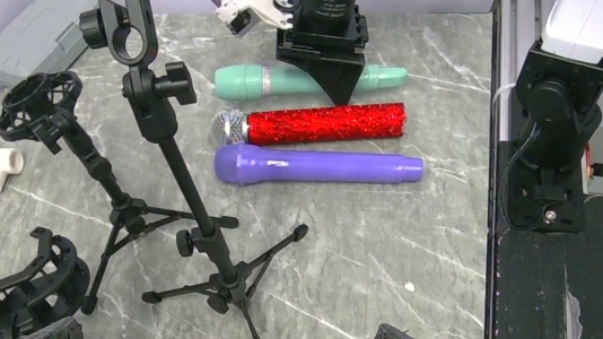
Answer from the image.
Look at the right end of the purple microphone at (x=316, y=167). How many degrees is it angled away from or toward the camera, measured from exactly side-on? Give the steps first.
Ends: right (x=423, y=170); left (x=215, y=164)
Axis, left to right (right, down, forward): (1.00, 0.04, -0.04)
Result: toward by 1 degree
